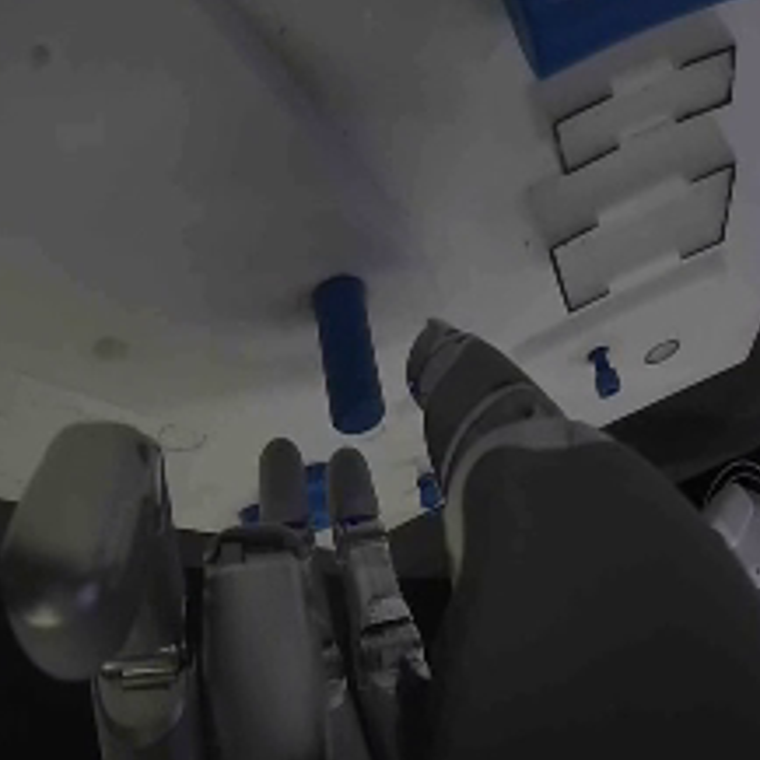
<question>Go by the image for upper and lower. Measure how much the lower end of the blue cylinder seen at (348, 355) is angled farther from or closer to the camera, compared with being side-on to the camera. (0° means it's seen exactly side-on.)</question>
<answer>Closer to the camera by 30°</answer>
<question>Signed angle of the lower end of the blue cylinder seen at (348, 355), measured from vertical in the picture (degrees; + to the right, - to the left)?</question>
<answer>9</answer>
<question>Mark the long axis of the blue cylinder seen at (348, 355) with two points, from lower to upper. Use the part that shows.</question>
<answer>(361, 432) and (336, 277)</answer>
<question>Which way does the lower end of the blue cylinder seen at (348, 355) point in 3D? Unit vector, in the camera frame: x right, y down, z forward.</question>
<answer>(0.20, 0.87, -0.44)</answer>
